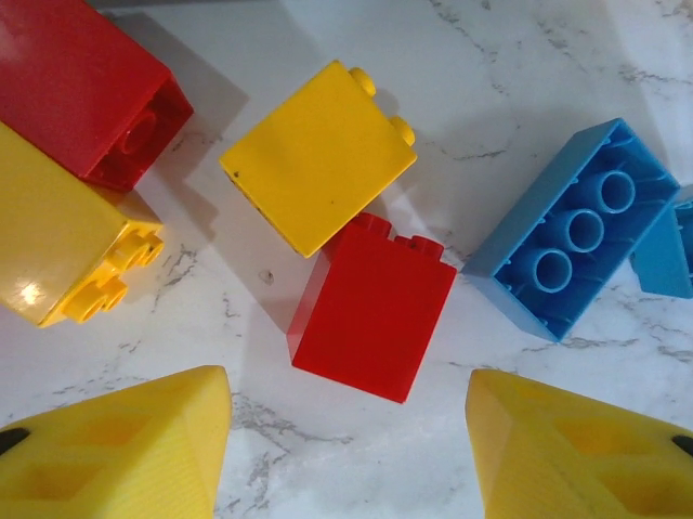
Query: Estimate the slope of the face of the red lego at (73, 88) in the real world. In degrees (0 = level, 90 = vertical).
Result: 1°
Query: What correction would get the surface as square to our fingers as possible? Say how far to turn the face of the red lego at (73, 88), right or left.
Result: turn it 11° left
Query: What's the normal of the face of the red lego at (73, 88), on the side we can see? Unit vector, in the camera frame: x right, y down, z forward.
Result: (0.17, 0.06, -0.98)
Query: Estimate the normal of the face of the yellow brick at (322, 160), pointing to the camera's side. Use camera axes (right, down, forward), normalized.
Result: (0.19, 0.05, -0.98)
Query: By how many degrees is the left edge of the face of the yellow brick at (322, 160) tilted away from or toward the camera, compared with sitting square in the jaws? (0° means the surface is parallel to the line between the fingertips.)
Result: 11° toward
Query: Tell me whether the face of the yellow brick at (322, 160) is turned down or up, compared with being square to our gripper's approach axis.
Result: up
